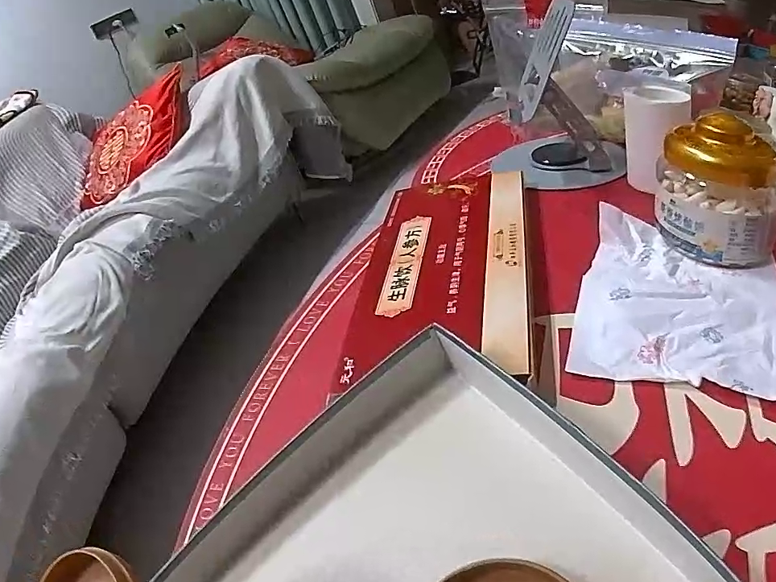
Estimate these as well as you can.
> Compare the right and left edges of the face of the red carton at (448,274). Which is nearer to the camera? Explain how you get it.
Normal (right, down, forward): (-0.33, -0.76, -0.56)
Result: right
